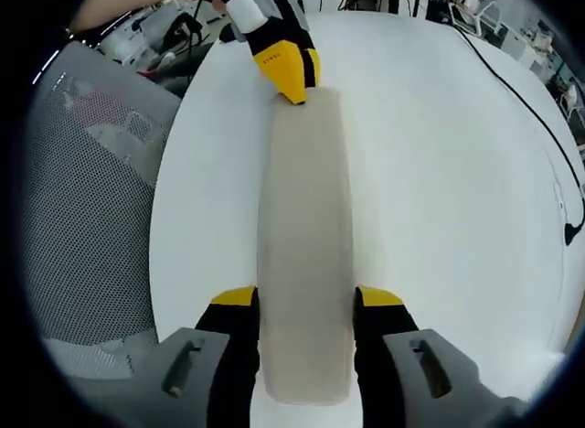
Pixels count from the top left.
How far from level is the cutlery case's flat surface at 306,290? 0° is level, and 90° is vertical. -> 7°
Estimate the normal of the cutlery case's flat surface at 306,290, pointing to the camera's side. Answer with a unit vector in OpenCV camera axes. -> (-0.10, -0.29, -0.95)
